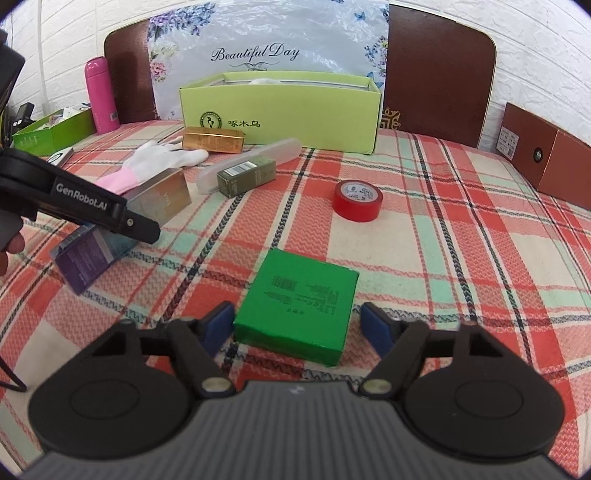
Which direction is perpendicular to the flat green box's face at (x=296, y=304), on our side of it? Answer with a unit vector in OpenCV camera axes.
[0.05, -0.75, -0.66]
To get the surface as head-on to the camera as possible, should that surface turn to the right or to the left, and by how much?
Turn it left by 4 degrees
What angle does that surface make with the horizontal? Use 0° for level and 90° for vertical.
1 degree
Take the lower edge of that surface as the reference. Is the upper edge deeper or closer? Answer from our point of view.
Deeper
